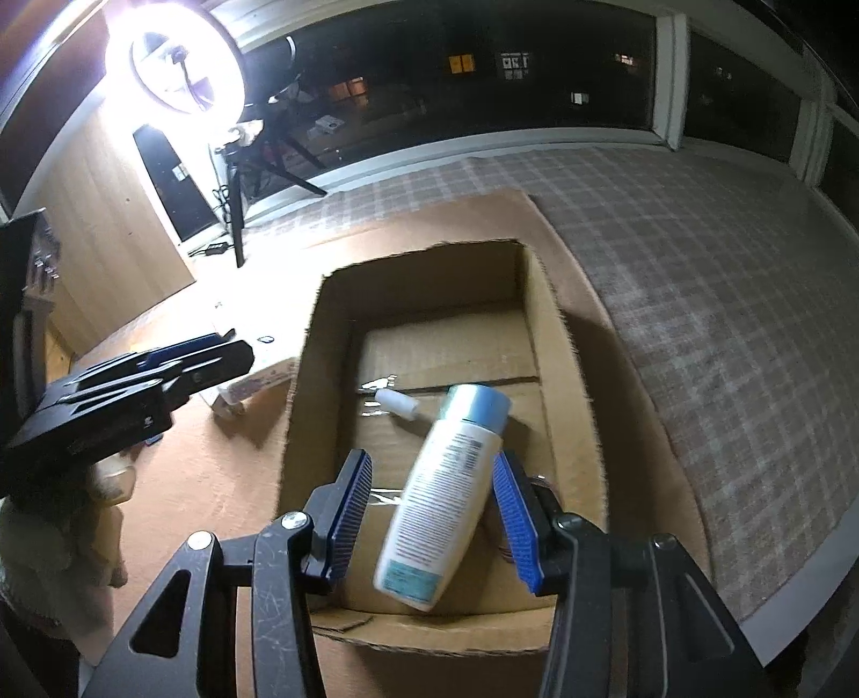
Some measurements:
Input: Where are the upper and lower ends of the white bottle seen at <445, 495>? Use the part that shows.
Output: <485, 385> and <402, 602>
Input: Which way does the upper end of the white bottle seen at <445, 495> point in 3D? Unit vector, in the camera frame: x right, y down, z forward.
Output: x=0.36, y=-0.77, z=0.53
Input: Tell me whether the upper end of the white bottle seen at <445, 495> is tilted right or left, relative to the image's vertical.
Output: Right
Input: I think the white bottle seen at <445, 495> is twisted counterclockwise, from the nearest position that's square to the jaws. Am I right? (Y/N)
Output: N
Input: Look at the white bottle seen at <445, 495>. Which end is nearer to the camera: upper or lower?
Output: The lower end
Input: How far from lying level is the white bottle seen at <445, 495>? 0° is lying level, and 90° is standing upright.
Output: 3°
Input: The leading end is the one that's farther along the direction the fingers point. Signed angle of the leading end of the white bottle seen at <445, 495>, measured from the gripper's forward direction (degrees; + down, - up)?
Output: -45
